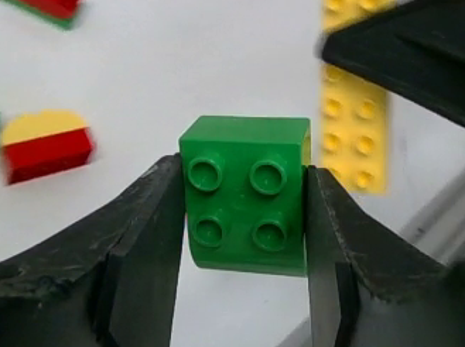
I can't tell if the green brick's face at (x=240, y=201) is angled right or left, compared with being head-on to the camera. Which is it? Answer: left
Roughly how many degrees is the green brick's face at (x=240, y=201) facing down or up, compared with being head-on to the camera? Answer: down by 25 degrees
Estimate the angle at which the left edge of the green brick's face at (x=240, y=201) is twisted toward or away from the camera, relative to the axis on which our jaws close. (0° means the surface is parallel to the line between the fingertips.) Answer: away from the camera by 8 degrees
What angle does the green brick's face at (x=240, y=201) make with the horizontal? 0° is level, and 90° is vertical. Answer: 59 degrees
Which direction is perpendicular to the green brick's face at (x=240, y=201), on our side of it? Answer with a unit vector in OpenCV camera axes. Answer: [-0.20, 0.37, -0.91]
